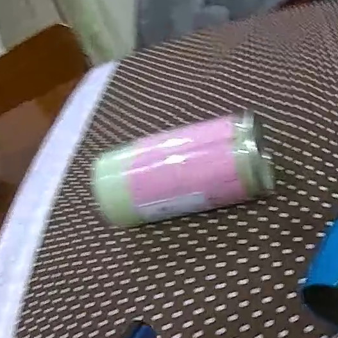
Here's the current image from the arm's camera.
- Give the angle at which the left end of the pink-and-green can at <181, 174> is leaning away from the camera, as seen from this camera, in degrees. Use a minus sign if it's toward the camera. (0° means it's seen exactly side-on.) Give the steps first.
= Ends: left <94, 199>; right <269, 151>
Axis, right to left (right, down, forward): x=-0.90, y=0.24, z=0.36
Result: 21
